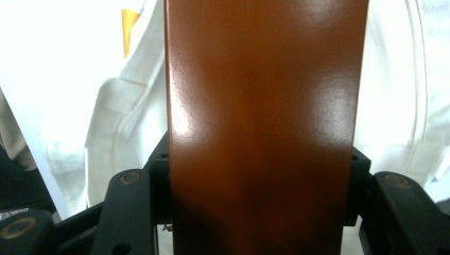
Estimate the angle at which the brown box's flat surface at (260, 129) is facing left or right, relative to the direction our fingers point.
Left by 2°
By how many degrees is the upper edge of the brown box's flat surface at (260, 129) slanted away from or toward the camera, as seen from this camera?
Toward the camera by 10°
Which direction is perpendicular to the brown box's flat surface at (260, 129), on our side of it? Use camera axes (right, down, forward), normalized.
(-0.03, 0.17, -0.99)
